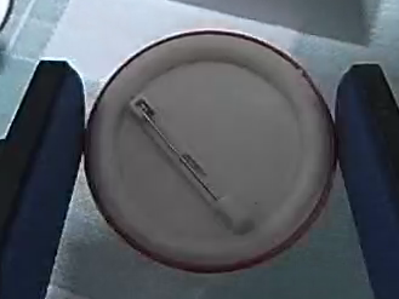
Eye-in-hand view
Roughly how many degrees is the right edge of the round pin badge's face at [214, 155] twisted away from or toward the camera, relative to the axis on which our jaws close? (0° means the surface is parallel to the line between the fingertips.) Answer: 2 deg away from the camera
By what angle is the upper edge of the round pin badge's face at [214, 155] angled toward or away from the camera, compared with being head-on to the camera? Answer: 11 deg away from the camera
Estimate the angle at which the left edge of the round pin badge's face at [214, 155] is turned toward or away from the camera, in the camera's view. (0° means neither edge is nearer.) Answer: 2 deg toward the camera
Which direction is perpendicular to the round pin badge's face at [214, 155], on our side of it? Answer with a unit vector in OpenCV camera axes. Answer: [0.02, -0.20, -0.98]
